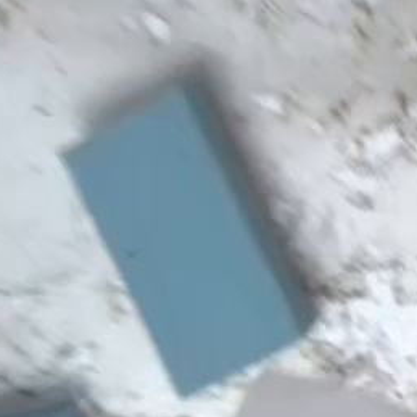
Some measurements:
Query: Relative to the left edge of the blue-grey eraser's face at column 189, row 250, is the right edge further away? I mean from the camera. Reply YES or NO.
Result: NO
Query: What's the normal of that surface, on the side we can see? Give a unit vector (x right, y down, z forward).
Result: [-0.34, 0.22, -0.91]
